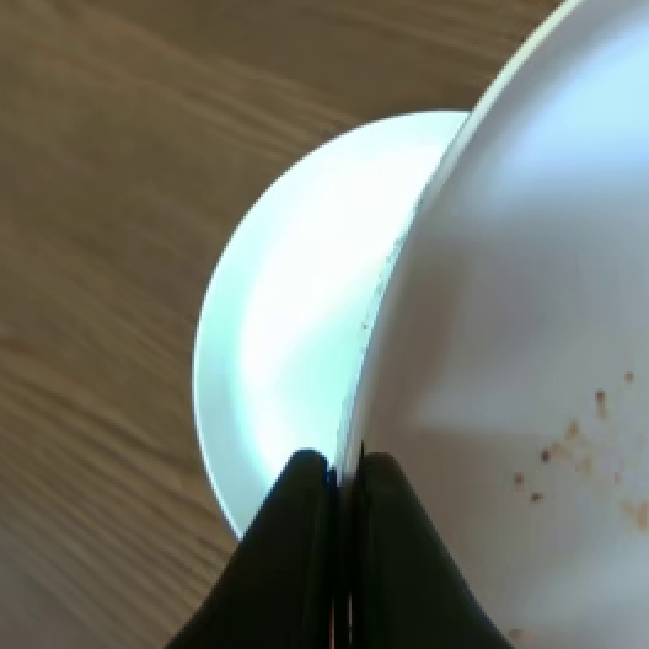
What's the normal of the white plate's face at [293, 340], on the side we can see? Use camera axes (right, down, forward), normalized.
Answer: (-0.41, -0.09, -0.91)
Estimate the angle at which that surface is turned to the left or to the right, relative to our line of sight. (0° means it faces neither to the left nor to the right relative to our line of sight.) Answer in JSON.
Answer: {"direction": "left", "degrees": 26}
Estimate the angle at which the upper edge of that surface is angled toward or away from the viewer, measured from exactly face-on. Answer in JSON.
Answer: {"direction": "away", "degrees": 5}
